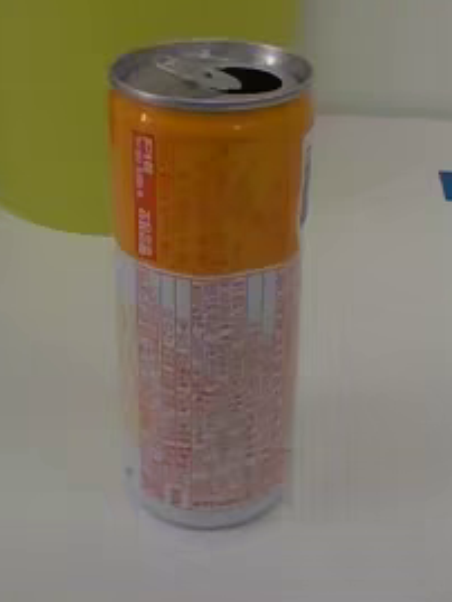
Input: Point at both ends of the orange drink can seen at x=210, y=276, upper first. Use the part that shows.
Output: x=216, y=40 and x=205, y=527
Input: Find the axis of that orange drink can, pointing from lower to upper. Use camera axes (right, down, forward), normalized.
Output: x=0.03, y=-0.83, z=-0.55
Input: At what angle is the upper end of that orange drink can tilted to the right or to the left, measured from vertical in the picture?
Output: 1° to the right
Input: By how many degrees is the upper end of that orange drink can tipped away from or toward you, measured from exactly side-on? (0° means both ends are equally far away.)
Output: 35° toward me
